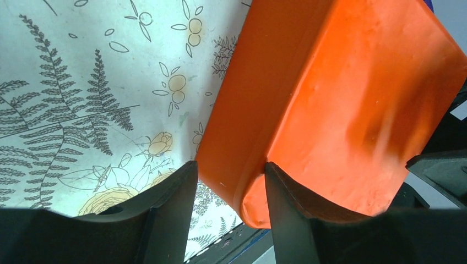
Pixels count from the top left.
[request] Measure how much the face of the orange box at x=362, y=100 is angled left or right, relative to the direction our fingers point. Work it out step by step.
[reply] Normal (right, down, forward): (0.45, 0.36, -0.82)
Fingers: (0.00, -0.76, 0.65)
Result: Right by 29 degrees.
